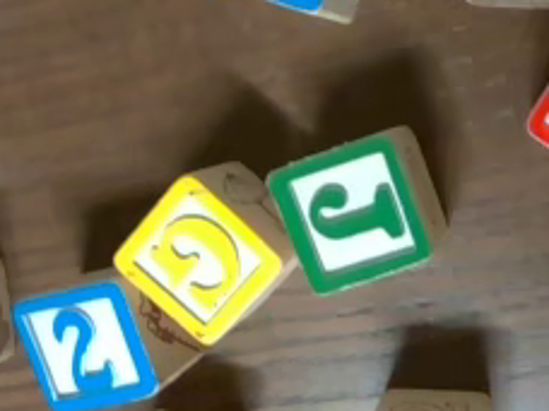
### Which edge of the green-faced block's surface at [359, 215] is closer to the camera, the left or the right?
the right edge

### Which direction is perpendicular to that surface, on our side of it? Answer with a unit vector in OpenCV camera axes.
(-0.33, 0.14, -0.93)

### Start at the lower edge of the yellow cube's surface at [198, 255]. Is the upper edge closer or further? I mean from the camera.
closer

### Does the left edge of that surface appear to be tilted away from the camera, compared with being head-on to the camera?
yes

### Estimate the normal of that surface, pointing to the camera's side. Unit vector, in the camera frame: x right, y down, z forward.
(-0.33, 0.15, -0.93)

